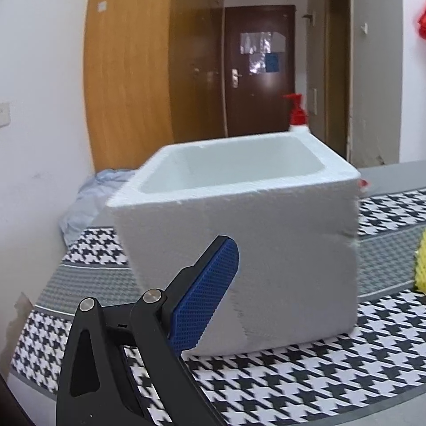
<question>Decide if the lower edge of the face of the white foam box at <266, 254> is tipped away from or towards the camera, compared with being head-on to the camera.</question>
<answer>Away</answer>
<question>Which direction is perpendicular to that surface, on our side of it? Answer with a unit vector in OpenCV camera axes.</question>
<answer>x=-0.06, y=0.45, z=-0.89</answer>
